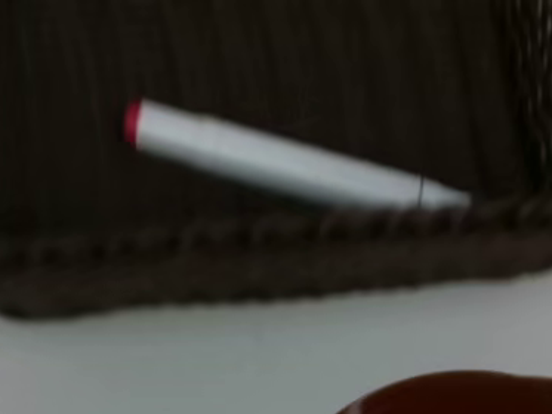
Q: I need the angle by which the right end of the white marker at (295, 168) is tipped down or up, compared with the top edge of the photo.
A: down by 14 deg
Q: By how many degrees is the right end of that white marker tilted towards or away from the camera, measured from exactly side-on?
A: away by 6 deg
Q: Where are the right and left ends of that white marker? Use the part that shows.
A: (467, 209) and (124, 126)
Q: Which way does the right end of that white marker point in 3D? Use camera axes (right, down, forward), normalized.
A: (0.97, 0.23, 0.09)
